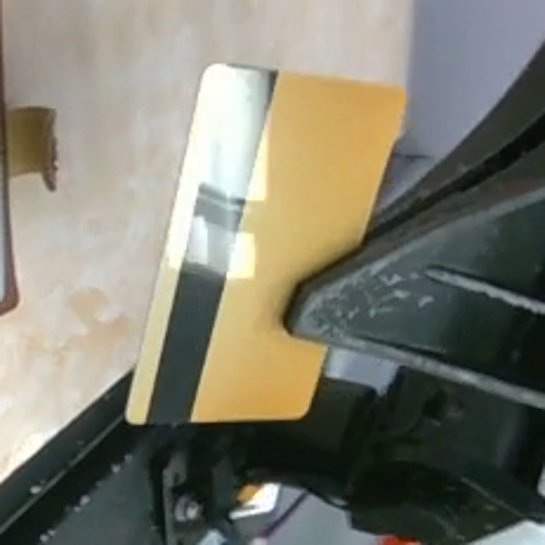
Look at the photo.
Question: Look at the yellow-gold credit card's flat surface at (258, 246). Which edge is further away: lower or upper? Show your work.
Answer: Normal (right, down, forward): [0.52, 0.38, -0.76]
Result: Lower

